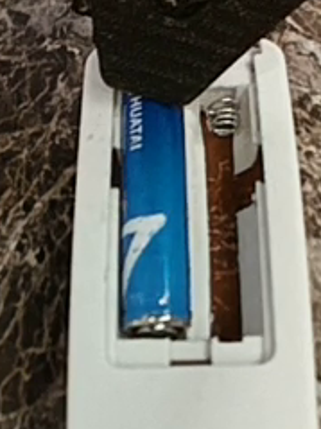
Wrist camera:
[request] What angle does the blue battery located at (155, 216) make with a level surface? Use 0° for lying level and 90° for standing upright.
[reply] 3 degrees
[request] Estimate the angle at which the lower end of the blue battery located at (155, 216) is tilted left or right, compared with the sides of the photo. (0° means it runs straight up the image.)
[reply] 1 degree right
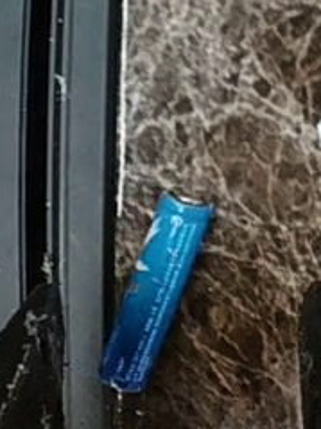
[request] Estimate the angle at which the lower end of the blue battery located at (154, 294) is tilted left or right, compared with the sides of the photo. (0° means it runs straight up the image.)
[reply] 20 degrees left
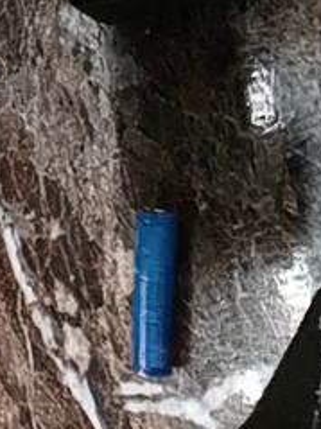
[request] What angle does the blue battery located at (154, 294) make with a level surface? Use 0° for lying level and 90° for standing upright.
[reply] 0 degrees
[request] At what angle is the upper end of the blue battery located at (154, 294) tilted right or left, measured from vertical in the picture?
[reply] 2 degrees right
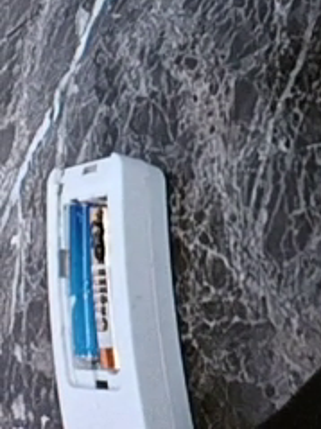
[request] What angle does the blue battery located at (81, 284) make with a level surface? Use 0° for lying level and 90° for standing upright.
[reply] 1 degree
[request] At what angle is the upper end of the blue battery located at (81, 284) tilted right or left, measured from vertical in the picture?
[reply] 3 degrees left
